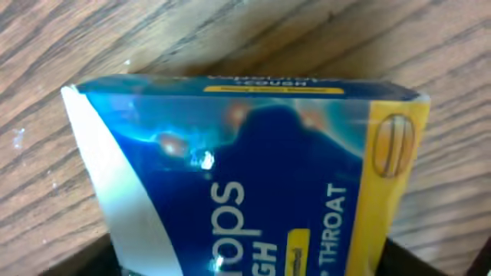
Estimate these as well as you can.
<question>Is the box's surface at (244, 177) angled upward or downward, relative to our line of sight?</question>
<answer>downward</answer>
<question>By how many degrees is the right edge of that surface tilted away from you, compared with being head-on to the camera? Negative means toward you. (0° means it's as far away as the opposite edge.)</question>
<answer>-3</answer>
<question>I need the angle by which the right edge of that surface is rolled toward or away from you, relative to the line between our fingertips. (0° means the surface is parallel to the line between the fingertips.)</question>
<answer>2 deg toward me</answer>
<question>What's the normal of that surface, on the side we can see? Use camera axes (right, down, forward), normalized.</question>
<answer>(-0.04, 0.30, -0.95)</answer>
